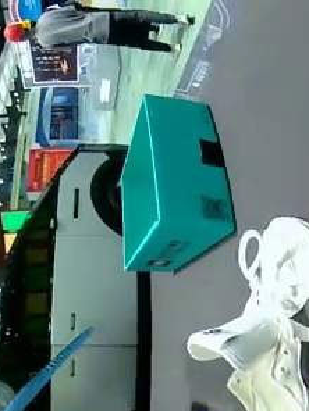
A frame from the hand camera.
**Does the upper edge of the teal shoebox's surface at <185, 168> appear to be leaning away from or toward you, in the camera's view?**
away

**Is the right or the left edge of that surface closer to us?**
left

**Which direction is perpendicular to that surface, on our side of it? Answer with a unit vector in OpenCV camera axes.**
(0.25, -0.41, -0.88)

